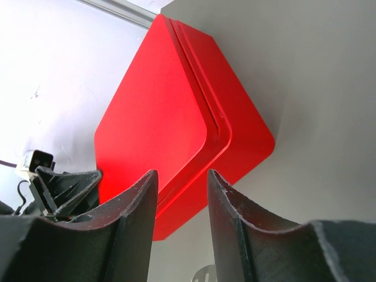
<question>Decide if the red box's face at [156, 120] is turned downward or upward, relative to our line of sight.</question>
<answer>Up</answer>
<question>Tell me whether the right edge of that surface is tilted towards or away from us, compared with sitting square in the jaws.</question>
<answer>Towards</answer>
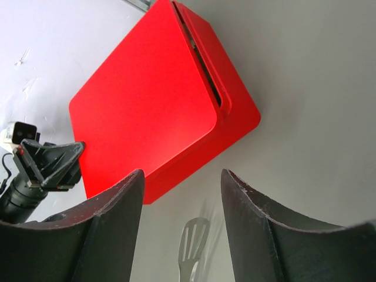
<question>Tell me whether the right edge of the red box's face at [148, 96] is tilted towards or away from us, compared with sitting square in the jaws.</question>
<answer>Towards</answer>
